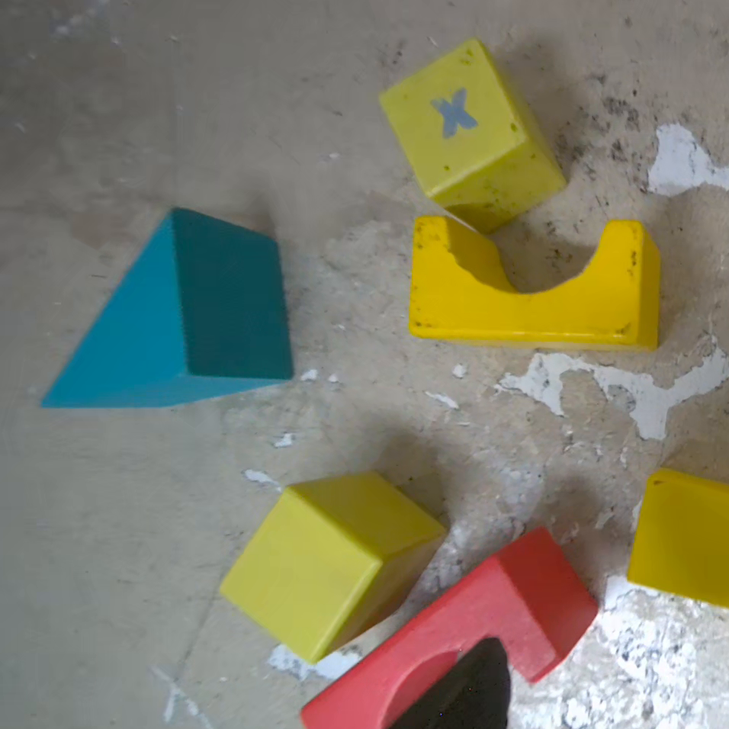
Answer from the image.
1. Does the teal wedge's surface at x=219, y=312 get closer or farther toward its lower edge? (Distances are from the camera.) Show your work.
Normal (right, down, forward): (0.77, -0.18, -0.61)
Result: closer
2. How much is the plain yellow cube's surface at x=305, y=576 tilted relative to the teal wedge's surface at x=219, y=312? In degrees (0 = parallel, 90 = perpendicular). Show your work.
Normal (right, down, forward): (-0.59, -0.03, -0.81)
Other normal: (0.77, -0.18, -0.61)
Result: 88 deg
